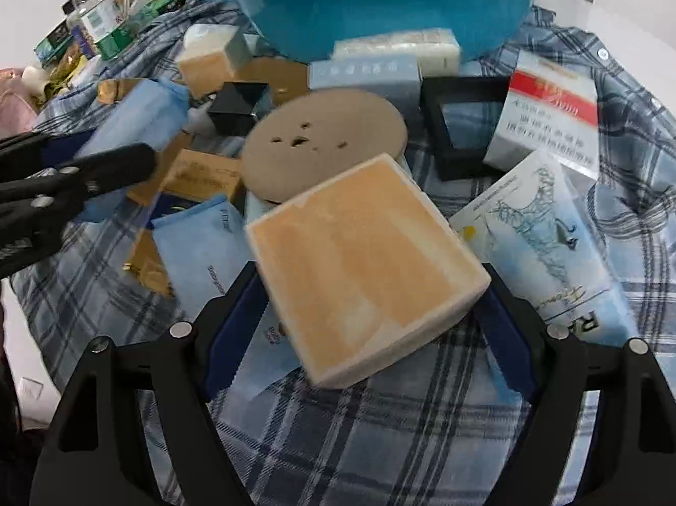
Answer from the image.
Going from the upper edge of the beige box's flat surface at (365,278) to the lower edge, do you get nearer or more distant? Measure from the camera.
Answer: Nearer
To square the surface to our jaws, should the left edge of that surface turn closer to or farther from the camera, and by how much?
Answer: Turn it closer to the camera by 6 degrees
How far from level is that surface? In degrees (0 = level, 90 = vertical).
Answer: 2 degrees
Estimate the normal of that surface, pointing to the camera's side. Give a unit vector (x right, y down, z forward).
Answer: x=-0.17, y=-0.38, z=-0.91
